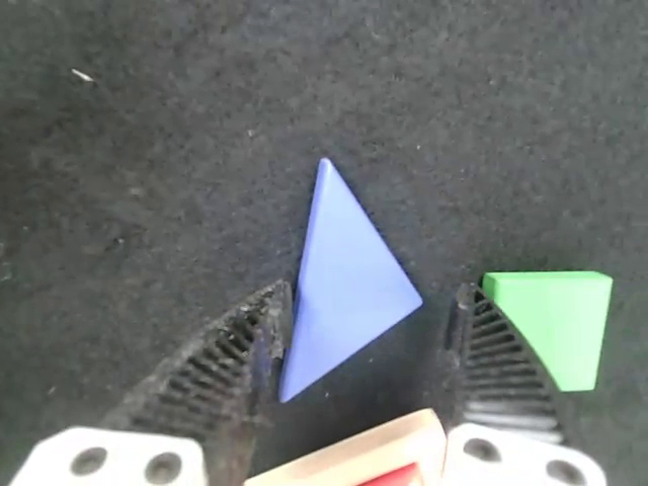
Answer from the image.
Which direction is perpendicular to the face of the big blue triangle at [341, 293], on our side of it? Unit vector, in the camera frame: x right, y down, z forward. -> (0.17, 0.23, -0.96)
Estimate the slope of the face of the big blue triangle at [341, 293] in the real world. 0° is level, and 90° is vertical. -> 2°
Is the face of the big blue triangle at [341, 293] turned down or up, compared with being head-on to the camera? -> down
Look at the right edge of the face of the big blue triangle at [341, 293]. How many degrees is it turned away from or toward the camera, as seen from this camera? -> 13° away from the camera
